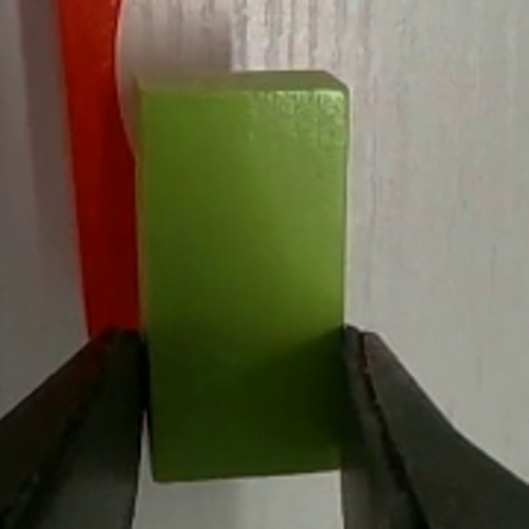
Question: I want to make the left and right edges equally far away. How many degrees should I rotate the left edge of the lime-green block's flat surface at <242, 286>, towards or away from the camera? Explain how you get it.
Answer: Normal (right, down, forward): (0.10, 0.32, -0.94)
Result: turn it away from the camera by 5 degrees

